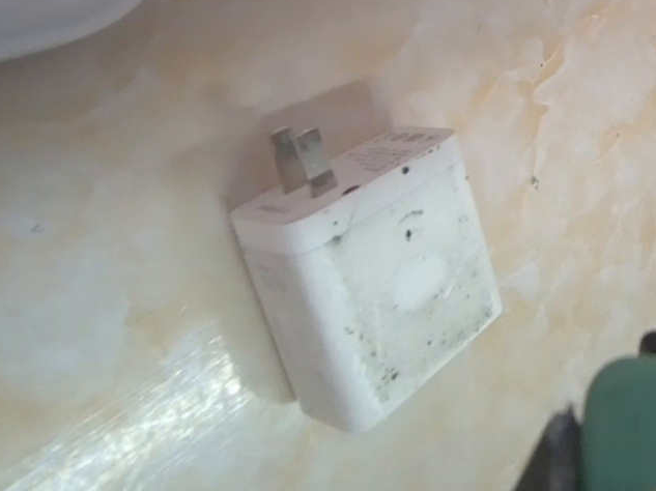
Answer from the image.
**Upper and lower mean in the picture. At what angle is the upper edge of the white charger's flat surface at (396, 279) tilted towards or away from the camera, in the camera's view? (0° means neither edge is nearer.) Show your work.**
Normal (right, down, forward): [0.52, 0.14, -0.84]
Result: 12° towards.

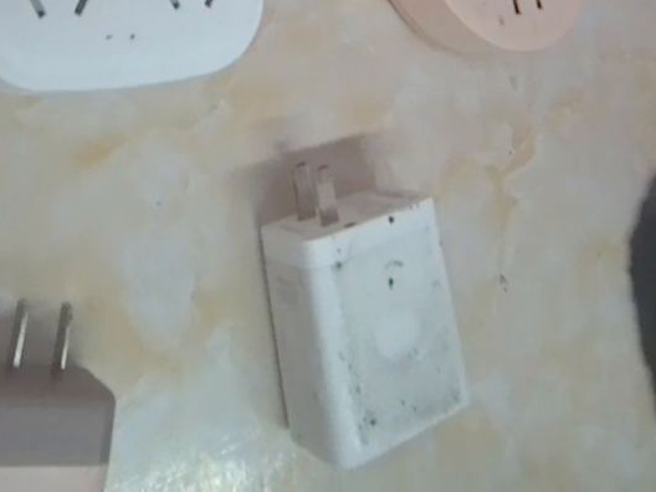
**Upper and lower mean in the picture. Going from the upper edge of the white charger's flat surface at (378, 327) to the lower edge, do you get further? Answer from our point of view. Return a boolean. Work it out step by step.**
Normal (right, down, forward): [0.57, 0.12, -0.81]
Result: True

